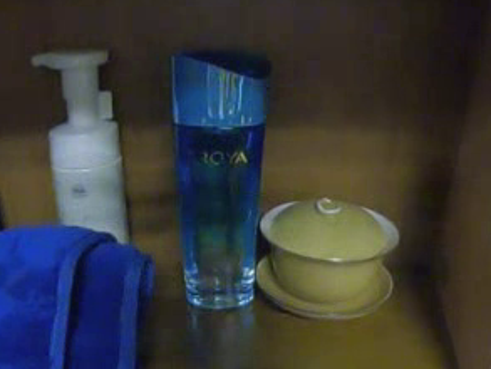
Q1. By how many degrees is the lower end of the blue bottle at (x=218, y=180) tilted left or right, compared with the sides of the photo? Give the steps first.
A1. Ends: lower (x=221, y=309); upper (x=221, y=52)
Result: 0 degrees.

